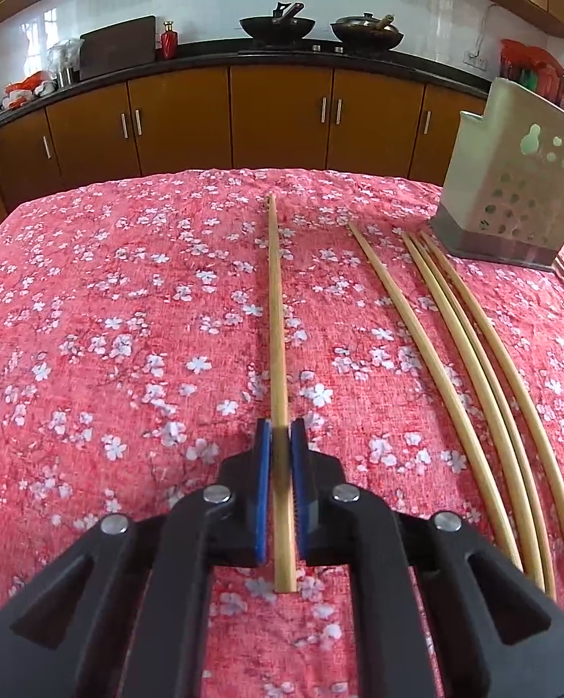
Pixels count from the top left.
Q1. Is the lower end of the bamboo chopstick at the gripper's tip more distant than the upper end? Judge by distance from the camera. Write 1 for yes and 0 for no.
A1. 0

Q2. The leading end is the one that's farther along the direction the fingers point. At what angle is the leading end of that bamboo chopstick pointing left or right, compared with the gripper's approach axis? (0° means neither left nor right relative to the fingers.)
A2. Left by 2 degrees.

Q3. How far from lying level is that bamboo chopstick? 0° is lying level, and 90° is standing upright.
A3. 1 degree.

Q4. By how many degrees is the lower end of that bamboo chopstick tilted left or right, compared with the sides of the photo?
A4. Right by 2 degrees.

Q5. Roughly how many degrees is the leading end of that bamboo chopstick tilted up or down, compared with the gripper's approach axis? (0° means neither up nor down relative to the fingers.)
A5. Up by 36 degrees.

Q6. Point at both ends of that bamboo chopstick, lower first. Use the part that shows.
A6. [285, 592] and [272, 194]

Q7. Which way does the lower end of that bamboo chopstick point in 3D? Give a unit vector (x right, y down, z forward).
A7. [0.03, 0.77, -0.63]

